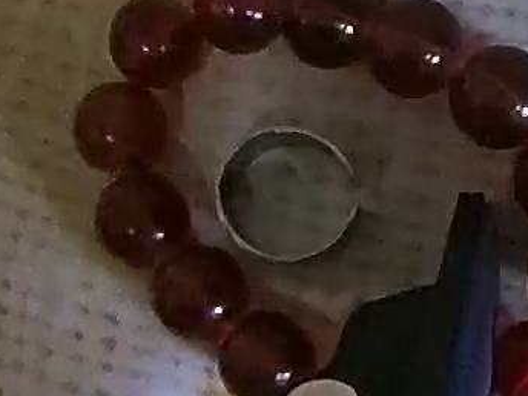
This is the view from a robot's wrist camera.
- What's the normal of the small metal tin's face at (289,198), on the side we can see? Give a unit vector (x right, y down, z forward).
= (-0.32, -0.13, -0.94)
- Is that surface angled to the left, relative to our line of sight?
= yes
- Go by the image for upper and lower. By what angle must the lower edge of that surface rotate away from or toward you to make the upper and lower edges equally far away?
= turn it 8 degrees away from me
